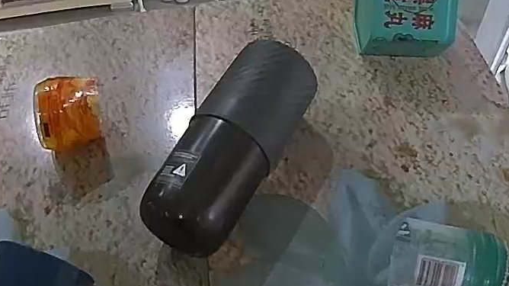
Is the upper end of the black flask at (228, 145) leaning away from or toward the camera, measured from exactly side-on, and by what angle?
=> Away from the camera by 29°.
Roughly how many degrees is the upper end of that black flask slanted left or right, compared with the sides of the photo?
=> Right by 30°.
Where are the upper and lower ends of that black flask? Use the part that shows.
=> (288, 46) and (171, 246)
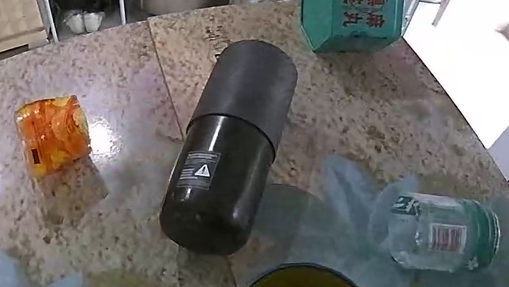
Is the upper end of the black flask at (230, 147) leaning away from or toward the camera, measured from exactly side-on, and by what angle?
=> Away from the camera by 34°.
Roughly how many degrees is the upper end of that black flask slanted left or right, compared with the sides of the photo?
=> Right by 17°.
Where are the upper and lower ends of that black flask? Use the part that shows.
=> (264, 40) and (199, 254)
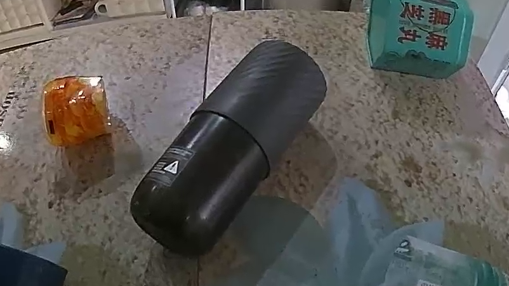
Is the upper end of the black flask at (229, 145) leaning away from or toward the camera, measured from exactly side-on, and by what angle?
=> Away from the camera by 28°.
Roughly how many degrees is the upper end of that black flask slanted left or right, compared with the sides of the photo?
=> Right by 36°.
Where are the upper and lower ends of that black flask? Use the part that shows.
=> (303, 50) and (161, 244)
